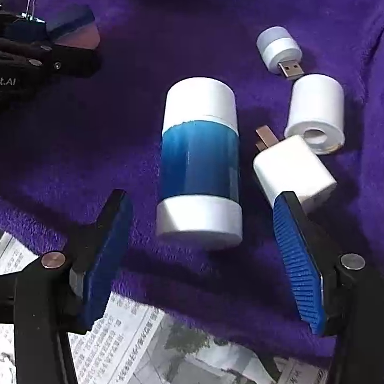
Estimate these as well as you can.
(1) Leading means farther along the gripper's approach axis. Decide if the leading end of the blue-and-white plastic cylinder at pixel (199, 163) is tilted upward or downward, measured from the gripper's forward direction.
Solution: Upward
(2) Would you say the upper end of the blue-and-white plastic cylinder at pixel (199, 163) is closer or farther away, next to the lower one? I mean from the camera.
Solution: Farther away
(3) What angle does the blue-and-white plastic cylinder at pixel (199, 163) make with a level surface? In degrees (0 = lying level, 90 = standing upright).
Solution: 1 deg
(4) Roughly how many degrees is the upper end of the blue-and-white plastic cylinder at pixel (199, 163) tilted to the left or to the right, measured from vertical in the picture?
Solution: To the right by 1 deg
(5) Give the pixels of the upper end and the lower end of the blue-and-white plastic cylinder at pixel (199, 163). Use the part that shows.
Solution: (202, 77) and (197, 249)
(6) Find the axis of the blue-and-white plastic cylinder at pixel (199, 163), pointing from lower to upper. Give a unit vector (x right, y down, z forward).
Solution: (0.03, -0.93, 0.37)
